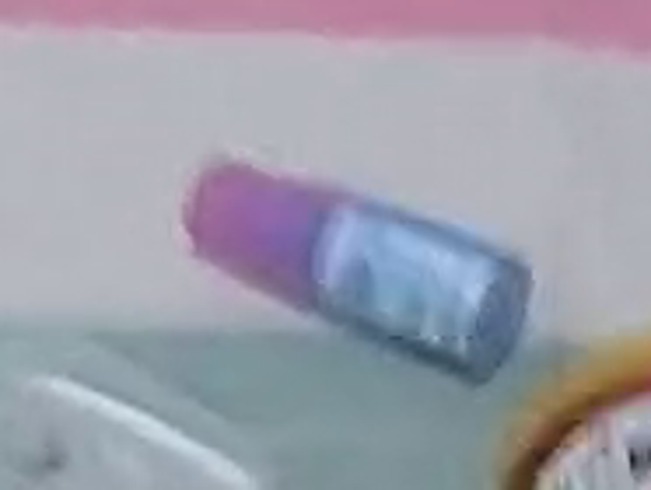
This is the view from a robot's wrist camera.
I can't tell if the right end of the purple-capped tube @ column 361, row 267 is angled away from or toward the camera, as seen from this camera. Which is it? toward
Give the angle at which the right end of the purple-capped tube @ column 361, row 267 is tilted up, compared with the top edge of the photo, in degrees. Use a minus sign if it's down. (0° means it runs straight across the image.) -21
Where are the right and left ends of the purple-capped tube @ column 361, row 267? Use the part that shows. column 536, row 334 and column 185, row 201
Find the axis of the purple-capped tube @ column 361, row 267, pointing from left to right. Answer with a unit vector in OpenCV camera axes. [0.86, 0.32, -0.40]
